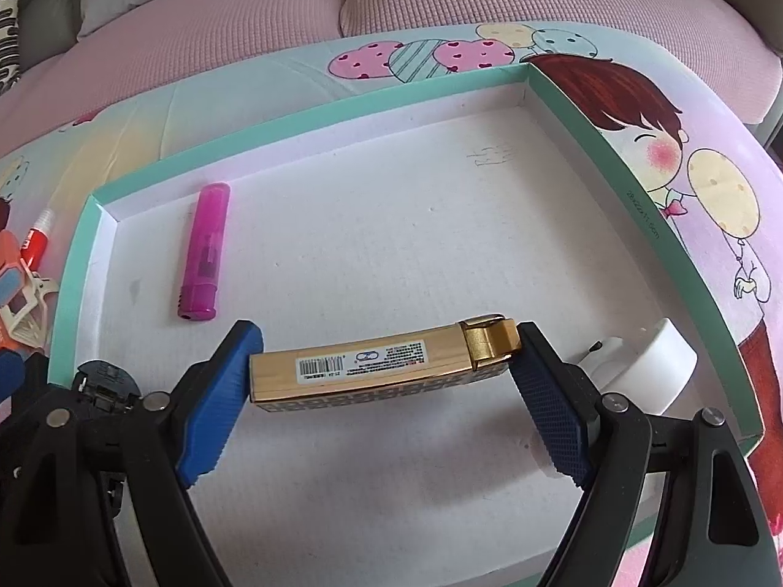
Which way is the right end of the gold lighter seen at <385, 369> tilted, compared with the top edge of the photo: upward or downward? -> Upward
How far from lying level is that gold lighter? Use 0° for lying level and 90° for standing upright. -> 6 deg
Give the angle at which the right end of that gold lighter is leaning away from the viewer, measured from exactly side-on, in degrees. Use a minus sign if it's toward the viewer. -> 3
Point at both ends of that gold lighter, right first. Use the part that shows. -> <519, 337> and <249, 388>
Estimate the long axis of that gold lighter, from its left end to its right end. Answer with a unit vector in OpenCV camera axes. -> [0.98, -0.18, 0.09]
